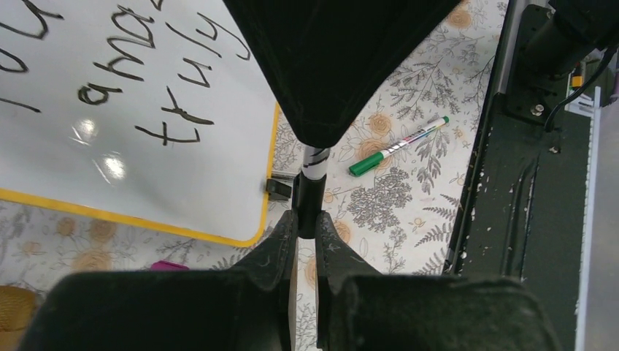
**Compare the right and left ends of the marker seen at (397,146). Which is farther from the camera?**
right

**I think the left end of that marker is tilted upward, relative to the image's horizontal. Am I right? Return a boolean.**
false

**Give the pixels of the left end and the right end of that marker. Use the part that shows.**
(351,173) and (447,117)

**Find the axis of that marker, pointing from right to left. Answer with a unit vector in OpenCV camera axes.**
(-0.85, 0.48, -0.20)

